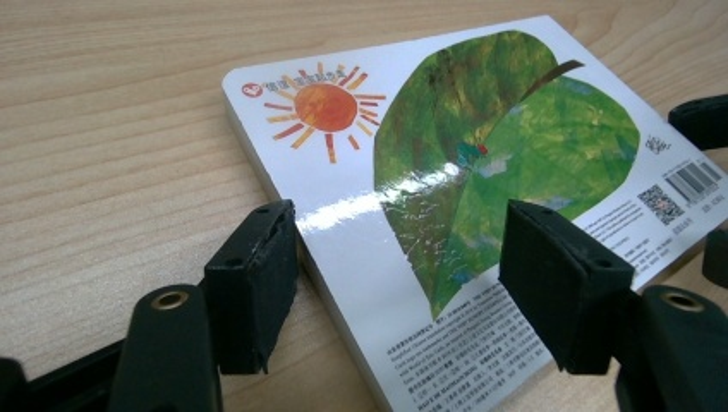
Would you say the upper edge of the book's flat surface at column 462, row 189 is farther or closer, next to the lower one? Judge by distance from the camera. farther
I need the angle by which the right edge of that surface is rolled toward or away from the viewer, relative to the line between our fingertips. 11 degrees away
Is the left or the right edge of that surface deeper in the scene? right
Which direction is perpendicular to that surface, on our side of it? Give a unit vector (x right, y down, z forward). x=0.19, y=-0.49, z=-0.85
